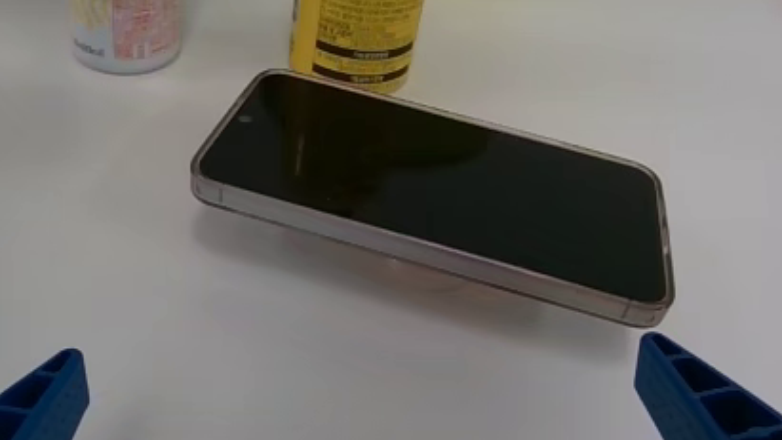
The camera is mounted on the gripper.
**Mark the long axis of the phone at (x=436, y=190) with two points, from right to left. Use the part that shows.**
(x=682, y=266) and (x=205, y=119)

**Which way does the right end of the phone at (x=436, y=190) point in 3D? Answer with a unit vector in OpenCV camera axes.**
(0.95, 0.30, -0.10)

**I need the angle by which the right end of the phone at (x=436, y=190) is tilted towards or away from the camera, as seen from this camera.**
Towards by 3°.

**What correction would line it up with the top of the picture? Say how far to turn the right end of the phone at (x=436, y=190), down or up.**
Turn it up by 17°.

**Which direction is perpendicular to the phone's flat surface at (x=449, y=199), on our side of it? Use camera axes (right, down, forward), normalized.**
(0.17, -0.74, -0.65)

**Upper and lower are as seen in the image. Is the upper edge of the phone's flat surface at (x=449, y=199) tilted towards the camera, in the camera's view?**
Nope.

